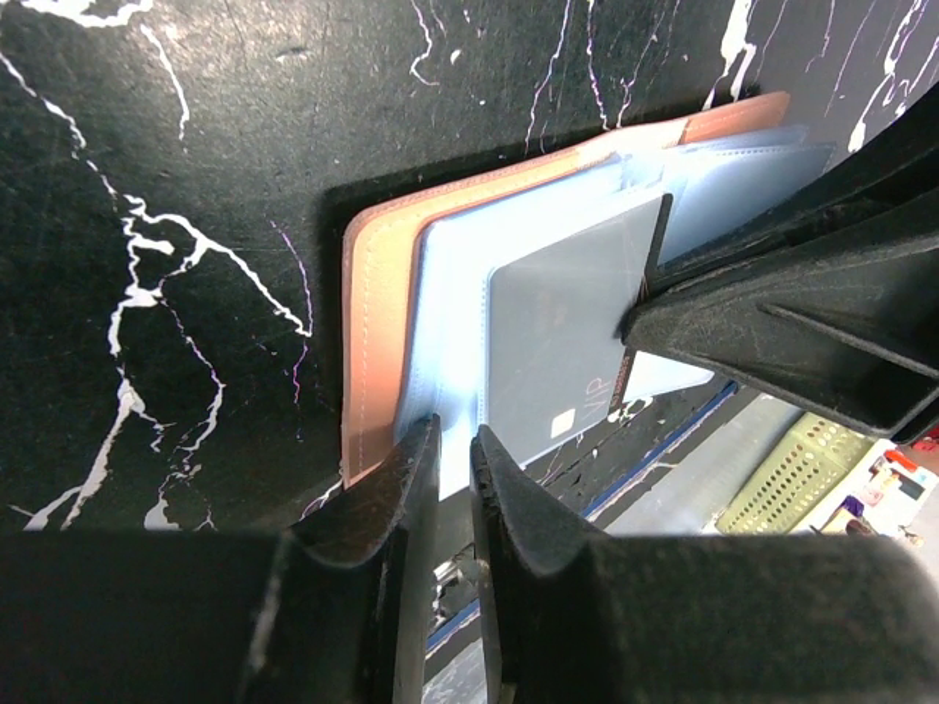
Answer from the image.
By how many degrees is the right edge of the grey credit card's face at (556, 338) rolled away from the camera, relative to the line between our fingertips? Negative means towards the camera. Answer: 36
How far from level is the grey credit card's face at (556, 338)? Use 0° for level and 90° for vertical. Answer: 4 deg
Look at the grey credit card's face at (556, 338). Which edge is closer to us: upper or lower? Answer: upper
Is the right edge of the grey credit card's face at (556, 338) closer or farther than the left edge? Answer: farther
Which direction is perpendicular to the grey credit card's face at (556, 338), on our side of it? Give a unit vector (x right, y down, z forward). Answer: (0.60, 0.55, -0.58)
